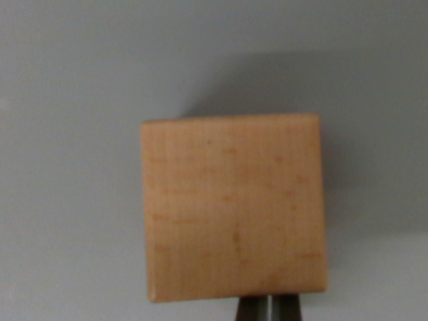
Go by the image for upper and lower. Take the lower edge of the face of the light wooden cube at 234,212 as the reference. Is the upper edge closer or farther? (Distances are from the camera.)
Closer

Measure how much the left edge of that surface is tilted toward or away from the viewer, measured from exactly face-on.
Away from the viewer by 2 degrees

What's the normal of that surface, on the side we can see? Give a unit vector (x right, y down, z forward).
x=-0.08, y=0.08, z=-0.99

